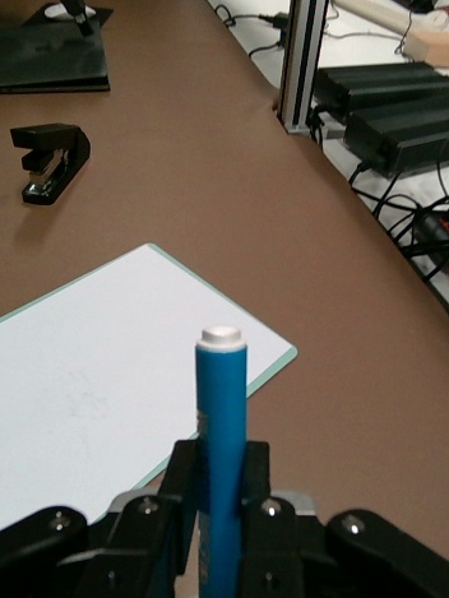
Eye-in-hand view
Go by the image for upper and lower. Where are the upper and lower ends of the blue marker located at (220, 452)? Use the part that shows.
(222, 326) and (219, 597)
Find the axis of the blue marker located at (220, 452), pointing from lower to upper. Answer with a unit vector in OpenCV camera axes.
[0.01, -1.00, -0.08]
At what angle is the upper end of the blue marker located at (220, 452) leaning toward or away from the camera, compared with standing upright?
away from the camera by 39°
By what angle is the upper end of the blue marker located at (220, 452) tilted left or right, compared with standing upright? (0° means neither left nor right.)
left by 5°
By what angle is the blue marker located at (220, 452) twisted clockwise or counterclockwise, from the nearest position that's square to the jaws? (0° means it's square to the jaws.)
clockwise by 2°
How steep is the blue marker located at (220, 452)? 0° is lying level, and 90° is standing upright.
50°
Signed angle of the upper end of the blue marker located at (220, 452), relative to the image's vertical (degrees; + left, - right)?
-1
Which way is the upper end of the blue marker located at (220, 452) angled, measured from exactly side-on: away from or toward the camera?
toward the camera
